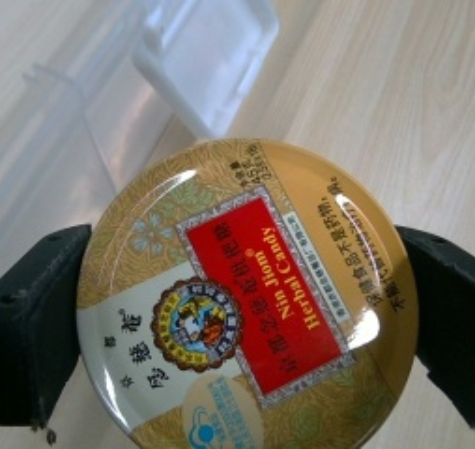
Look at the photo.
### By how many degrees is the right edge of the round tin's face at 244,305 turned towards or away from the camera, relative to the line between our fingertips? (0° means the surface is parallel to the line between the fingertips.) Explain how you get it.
Normal (right, down, forward): x=0.09, y=-0.14, z=-0.99
Line between the fingertips: x=1.00, y=0.01, z=0.08
Result: 0°

